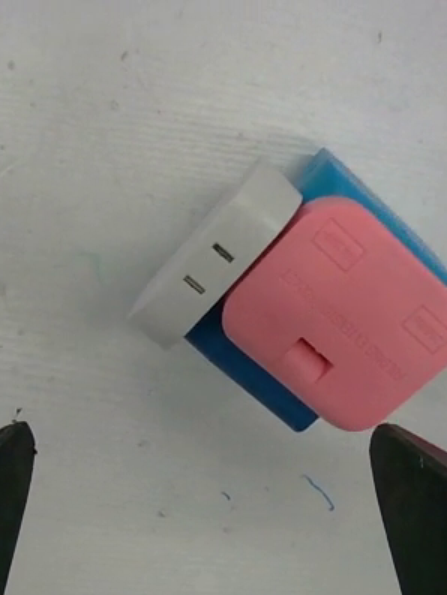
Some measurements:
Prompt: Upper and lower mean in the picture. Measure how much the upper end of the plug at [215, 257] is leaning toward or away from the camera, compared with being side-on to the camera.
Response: toward by 12°

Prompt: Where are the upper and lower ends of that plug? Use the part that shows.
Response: [284, 176] and [149, 335]

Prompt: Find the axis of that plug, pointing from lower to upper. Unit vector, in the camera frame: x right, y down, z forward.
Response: [0.65, -0.73, -0.24]

